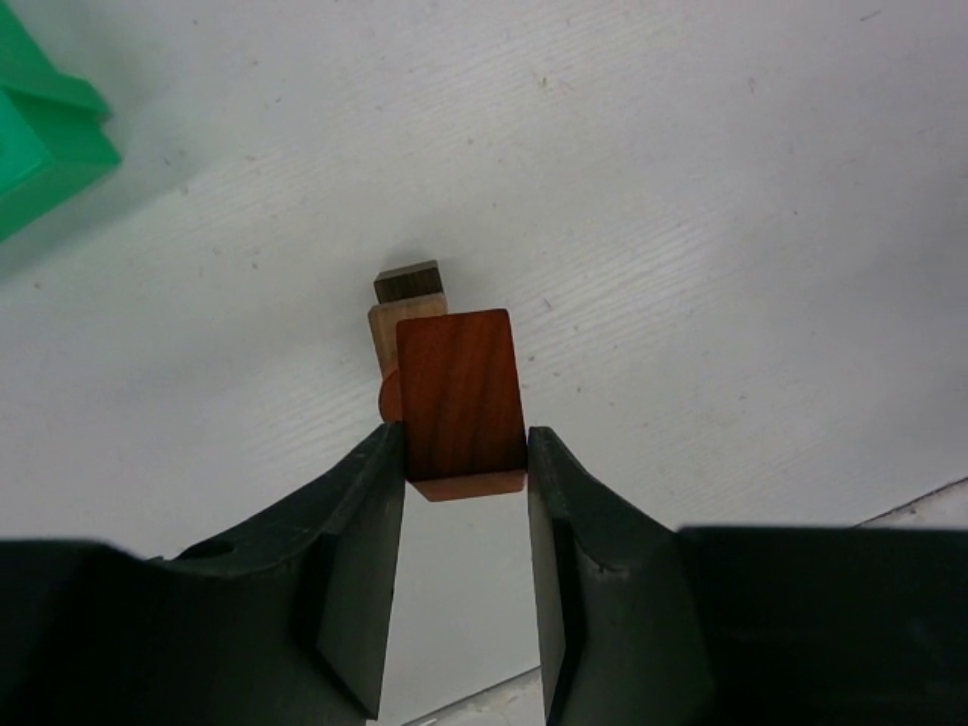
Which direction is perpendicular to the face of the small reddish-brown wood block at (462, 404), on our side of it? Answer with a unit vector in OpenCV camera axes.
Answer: (-0.03, -0.14, -0.99)
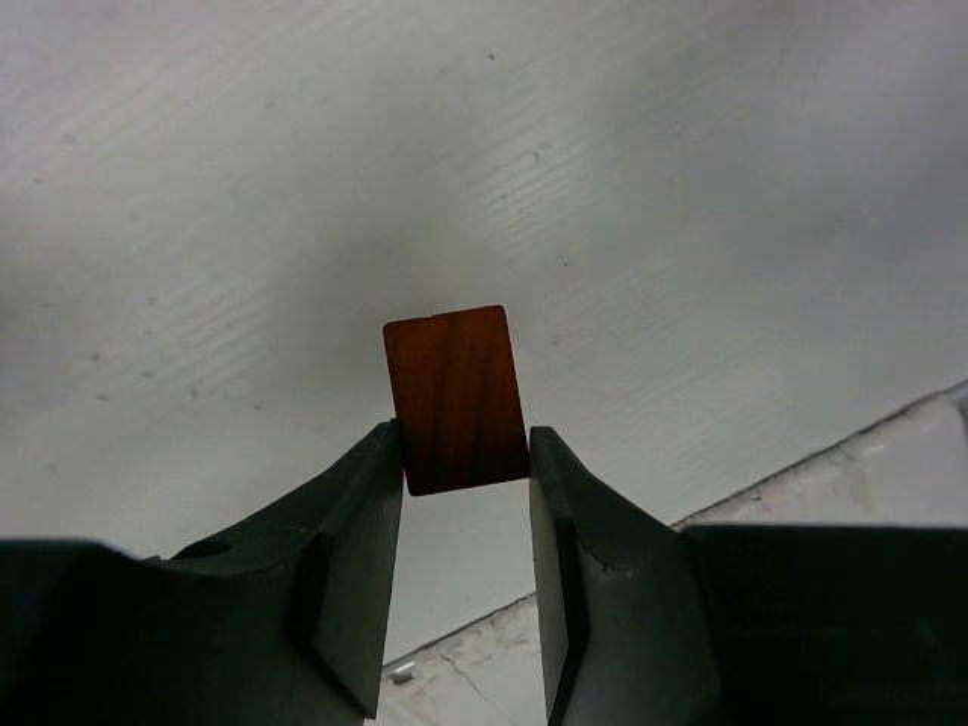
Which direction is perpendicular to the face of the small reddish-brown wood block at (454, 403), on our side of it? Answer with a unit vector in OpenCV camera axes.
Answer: (0.00, -0.01, -1.00)
